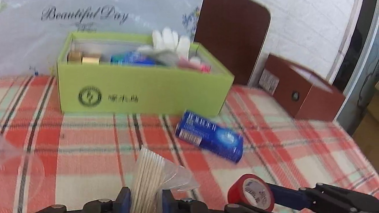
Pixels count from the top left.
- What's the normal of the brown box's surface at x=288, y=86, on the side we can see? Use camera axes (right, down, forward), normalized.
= [-0.88, -0.02, -0.48]
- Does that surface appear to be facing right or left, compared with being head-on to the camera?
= Left.
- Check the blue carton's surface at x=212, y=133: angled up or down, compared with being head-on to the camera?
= Up.
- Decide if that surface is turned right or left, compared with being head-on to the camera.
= Right.
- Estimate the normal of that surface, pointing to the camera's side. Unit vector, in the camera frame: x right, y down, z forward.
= [0.33, -0.79, -0.52]
